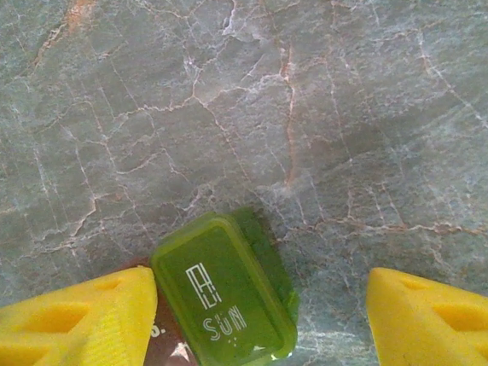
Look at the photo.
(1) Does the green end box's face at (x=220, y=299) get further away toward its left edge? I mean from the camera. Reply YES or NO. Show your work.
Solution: Normal (right, down, forward): [-0.21, 0.09, -0.97]
Result: YES
